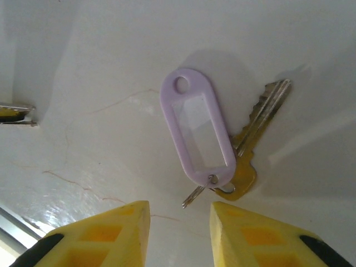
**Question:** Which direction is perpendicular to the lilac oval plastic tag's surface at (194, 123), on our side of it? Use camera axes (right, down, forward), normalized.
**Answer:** (-0.39, 0.33, -0.86)

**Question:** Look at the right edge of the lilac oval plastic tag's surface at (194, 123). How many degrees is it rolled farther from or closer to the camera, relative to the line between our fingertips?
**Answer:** 22° closer

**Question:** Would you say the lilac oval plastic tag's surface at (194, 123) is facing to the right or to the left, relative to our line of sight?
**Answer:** left

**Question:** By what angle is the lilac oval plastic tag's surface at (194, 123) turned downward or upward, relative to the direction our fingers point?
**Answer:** 5° up

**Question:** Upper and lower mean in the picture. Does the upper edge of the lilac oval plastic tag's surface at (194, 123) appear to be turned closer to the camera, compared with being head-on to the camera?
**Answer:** yes

